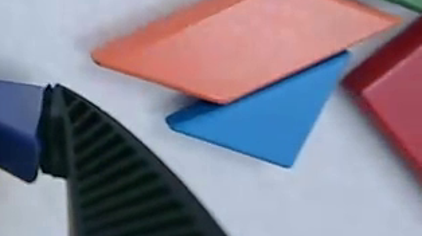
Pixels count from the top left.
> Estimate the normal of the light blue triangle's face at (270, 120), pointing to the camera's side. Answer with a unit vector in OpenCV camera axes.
(0.29, 0.42, -0.86)
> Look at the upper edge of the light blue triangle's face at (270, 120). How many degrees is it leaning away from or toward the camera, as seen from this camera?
Toward the camera by 26 degrees.
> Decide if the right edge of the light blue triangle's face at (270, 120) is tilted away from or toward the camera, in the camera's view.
Away from the camera.
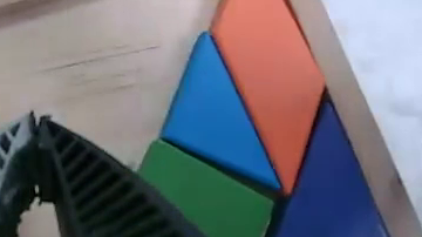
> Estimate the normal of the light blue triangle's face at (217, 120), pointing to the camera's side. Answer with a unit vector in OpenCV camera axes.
(0.27, -0.14, -0.95)
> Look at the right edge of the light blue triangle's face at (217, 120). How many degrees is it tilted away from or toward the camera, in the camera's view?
Away from the camera by 16 degrees.
